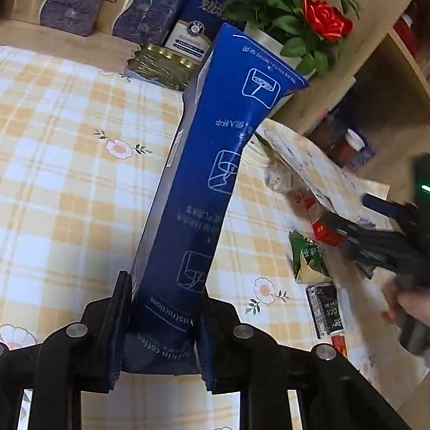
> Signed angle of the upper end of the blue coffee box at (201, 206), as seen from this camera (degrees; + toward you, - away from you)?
-2
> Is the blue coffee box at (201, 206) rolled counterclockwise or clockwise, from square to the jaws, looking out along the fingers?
CW.
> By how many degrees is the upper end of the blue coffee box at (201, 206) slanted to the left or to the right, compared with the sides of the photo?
Right by 18 deg.
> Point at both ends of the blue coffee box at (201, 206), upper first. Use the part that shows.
(250, 30) and (139, 379)
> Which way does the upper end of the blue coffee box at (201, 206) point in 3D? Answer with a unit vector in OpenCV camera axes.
[0.31, -0.95, 0.01]
